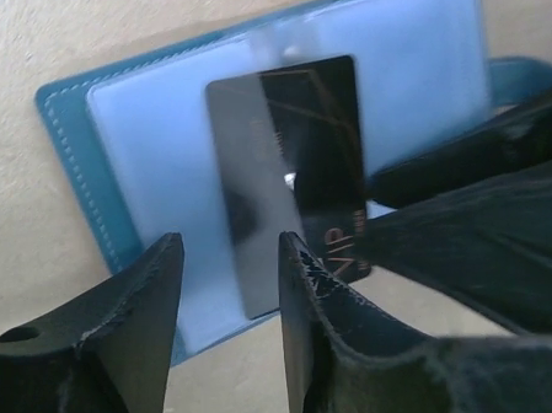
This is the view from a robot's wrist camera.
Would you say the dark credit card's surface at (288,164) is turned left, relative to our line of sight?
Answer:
nope
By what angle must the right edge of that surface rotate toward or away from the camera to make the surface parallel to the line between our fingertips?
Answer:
turn it 15 deg toward the camera
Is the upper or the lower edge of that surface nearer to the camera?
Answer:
the upper edge
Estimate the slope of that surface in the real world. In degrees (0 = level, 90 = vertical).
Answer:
4 deg
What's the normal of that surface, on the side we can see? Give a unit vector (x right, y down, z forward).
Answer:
x=0.31, y=0.31, z=-0.90
